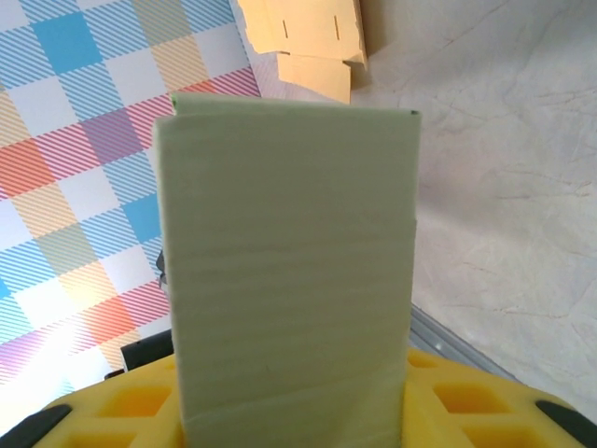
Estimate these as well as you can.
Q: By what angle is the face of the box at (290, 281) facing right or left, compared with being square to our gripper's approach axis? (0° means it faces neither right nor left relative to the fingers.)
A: 16 deg right
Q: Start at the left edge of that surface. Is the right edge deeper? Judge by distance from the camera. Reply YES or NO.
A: YES
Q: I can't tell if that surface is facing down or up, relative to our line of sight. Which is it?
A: down
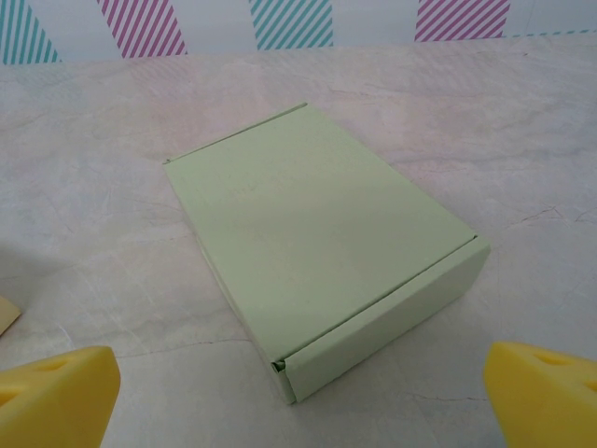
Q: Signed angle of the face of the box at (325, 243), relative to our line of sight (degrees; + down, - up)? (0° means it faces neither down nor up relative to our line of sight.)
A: -38
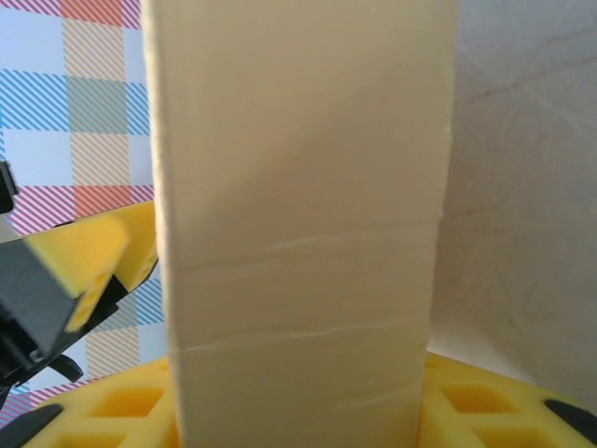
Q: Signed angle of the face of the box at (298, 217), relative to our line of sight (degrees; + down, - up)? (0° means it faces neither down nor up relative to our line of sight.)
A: 8
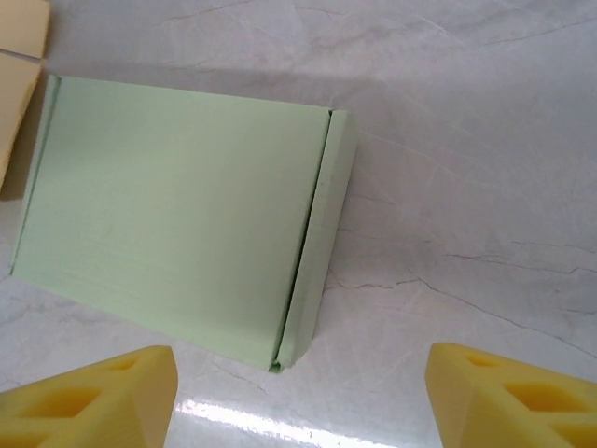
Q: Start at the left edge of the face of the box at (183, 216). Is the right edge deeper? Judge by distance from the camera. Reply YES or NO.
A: NO
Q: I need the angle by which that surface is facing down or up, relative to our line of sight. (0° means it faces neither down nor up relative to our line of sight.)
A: 7 deg up
